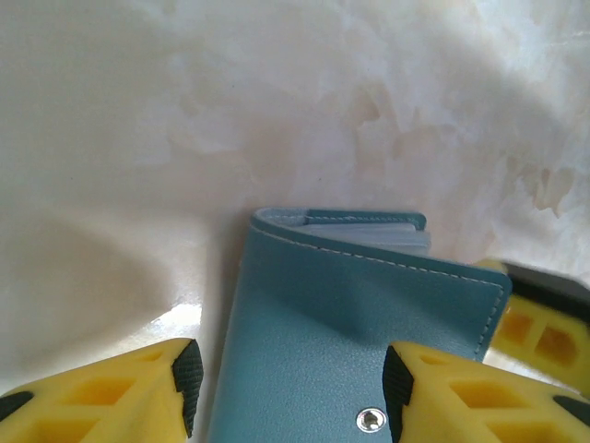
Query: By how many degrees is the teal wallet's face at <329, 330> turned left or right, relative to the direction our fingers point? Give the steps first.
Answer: Normal (right, down, forward): x=0.02, y=0.24, z=-0.97
Fingers: x=-0.01, y=-0.43, z=0.90
Result: 1 deg right.
